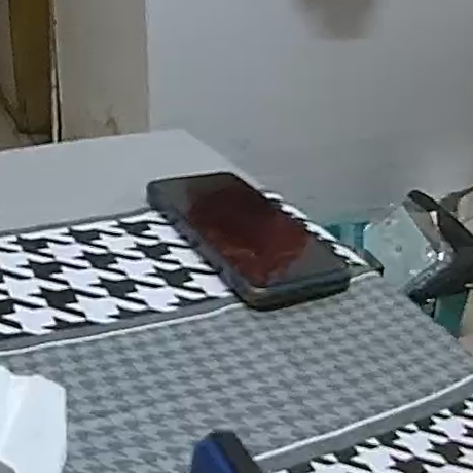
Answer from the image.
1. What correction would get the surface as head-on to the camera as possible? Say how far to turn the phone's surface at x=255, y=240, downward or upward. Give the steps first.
Normal (right, down, forward): x=0.08, y=-0.88, z=-0.47
Result: turn it down by 62 degrees
